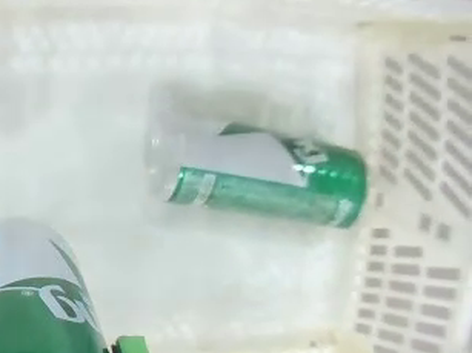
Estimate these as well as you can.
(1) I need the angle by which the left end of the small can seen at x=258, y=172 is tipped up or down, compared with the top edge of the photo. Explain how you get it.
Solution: Ends: left x=149, y=154; right x=366, y=193
Result: 10 deg up.
